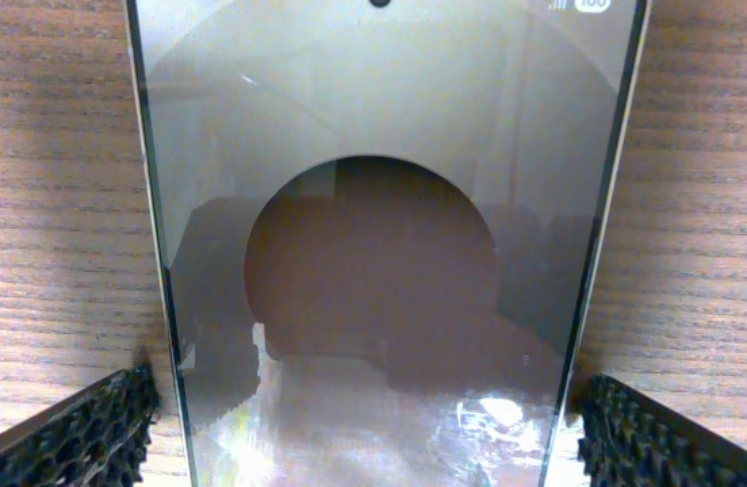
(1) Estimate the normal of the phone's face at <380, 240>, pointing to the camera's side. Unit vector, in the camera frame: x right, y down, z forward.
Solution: (-0.03, 0.31, -0.95)
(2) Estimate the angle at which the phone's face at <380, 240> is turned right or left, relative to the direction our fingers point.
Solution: 2 deg left.
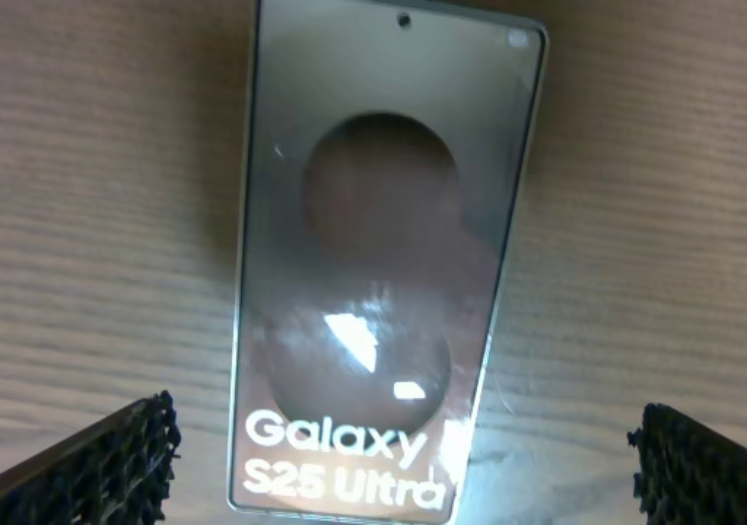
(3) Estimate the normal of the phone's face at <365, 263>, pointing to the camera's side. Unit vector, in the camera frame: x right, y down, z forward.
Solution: (-0.03, 0.25, -0.97)
